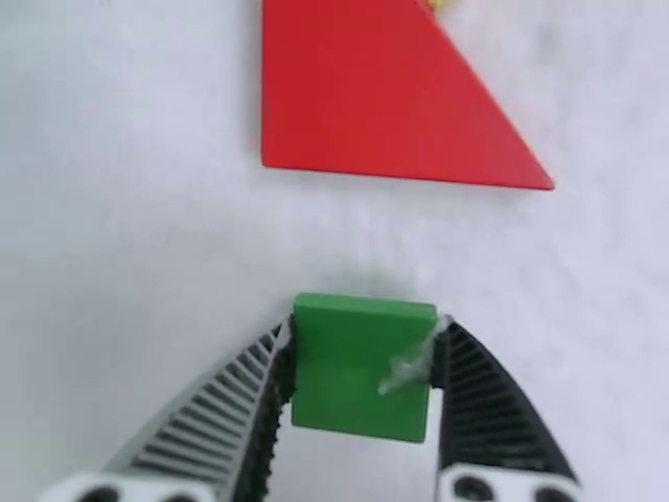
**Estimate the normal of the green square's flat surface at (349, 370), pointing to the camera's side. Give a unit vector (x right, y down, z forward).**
(-0.14, 0.30, -0.94)

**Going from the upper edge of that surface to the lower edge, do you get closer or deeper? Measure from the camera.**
Deeper

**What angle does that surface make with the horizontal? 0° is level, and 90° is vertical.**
9°

